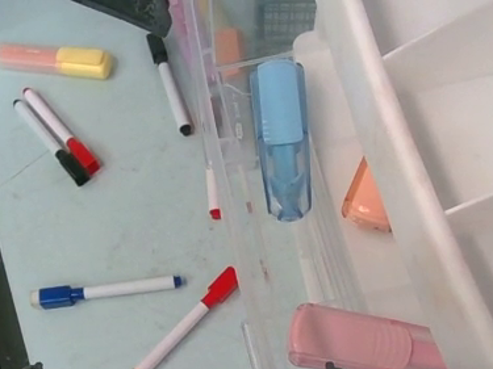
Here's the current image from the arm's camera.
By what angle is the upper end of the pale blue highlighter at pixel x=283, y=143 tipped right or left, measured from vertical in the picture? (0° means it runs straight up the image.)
Left by 6°.

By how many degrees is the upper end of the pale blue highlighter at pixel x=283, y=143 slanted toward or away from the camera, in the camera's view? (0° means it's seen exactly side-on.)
Away by 28°.

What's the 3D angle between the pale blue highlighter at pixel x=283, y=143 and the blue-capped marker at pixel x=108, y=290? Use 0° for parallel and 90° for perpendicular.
87°.

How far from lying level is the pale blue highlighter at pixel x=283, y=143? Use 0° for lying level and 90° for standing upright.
7°.

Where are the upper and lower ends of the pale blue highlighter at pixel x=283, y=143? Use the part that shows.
x=273, y=60 and x=292, y=221

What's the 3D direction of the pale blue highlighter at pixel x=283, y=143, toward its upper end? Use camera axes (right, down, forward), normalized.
x=-0.10, y=-0.90, z=0.42

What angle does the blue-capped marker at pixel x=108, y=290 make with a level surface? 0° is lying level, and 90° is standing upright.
2°.

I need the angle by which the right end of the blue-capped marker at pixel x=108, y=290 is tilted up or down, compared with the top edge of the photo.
Up by 7°.

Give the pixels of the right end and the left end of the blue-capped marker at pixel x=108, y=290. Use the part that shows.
x=183, y=281 and x=30, y=300

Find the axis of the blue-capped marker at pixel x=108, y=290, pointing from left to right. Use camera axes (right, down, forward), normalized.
x=0.99, y=-0.12, z=0.10

